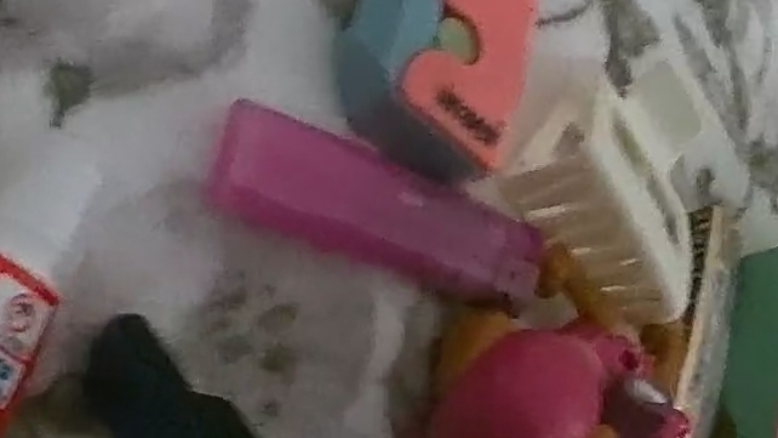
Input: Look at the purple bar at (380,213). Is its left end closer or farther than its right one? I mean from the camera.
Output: closer
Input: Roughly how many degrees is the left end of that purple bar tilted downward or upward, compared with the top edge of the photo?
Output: upward by 23 degrees
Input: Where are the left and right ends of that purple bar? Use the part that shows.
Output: (217,147) and (538,283)
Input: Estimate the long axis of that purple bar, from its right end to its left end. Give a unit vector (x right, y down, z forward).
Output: x=-0.80, y=-0.32, z=-0.51
